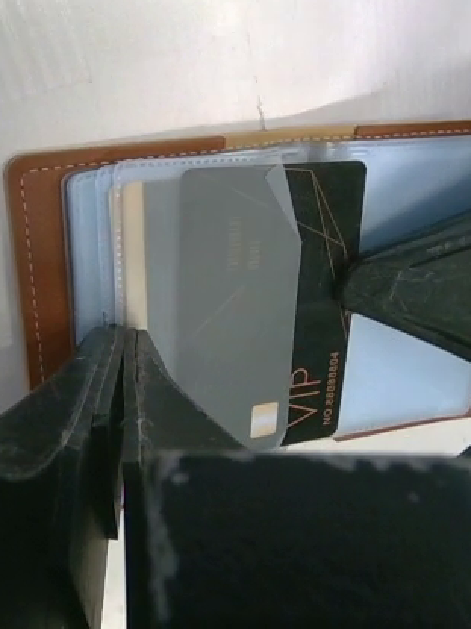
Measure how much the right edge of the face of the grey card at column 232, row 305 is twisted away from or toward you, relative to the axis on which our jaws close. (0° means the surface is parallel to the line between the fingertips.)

away by 21°

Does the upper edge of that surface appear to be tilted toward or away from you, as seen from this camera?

toward

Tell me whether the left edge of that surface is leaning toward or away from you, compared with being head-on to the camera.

toward

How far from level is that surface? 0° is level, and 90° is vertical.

10°

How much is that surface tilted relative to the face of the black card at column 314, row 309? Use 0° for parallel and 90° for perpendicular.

2°

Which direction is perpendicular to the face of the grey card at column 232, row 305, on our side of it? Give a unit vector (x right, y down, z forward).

[0.48, 0.37, -0.80]

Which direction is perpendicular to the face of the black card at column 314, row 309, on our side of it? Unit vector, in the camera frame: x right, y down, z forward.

[0.51, 0.37, -0.78]

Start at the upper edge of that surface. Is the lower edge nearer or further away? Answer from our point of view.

further away

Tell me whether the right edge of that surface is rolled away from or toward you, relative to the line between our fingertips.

away

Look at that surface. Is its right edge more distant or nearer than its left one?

more distant

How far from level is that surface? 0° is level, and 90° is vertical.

8°

